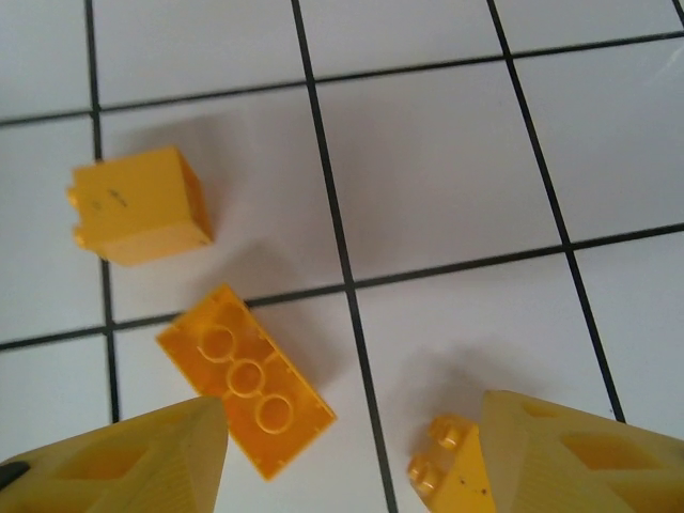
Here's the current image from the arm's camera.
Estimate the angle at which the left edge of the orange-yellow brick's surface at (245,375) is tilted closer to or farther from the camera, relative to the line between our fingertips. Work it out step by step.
Normal (right, down, forward): (0.03, -0.21, -0.98)
Line between the fingertips: (1.00, -0.02, -0.01)
Result: 3 deg closer
